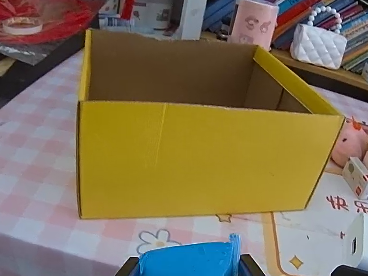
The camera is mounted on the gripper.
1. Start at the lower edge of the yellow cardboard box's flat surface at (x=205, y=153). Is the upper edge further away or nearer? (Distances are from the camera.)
Nearer.
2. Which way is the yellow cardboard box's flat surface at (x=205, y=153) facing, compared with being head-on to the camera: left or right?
Right.
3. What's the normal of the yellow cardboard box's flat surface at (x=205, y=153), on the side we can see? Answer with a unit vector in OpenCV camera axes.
(0.22, 0.53, -0.82)
